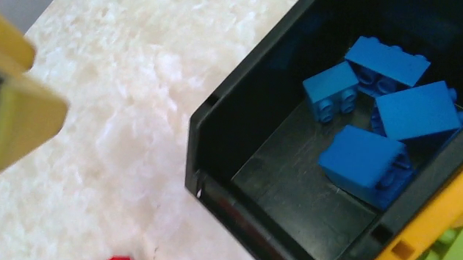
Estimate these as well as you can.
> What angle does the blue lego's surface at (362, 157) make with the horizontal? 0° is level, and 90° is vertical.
7 degrees
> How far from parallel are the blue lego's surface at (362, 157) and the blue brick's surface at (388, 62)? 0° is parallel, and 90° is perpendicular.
9 degrees
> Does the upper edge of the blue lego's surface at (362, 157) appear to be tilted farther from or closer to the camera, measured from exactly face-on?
Farther
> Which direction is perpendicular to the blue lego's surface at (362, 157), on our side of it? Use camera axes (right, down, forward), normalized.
x=-0.42, y=-0.46, z=-0.78
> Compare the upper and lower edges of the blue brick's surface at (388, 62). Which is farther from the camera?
Upper
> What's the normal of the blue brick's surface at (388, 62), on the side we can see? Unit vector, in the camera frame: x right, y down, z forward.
x=-0.31, y=-0.40, z=-0.87
